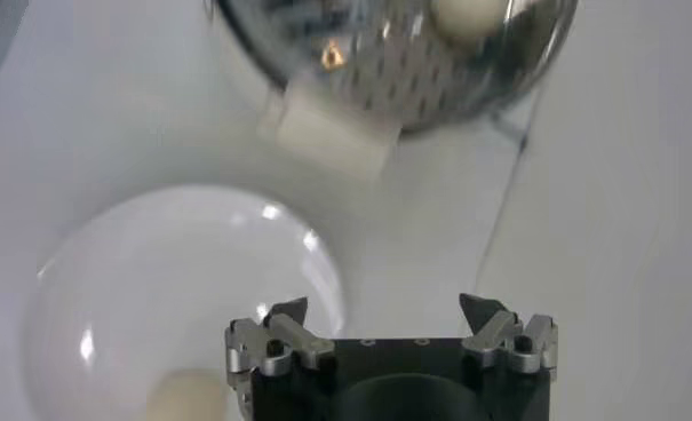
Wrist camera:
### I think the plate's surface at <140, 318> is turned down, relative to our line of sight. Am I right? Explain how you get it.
Normal (right, down, forward): (0.35, 0.11, -0.93)
Result: yes

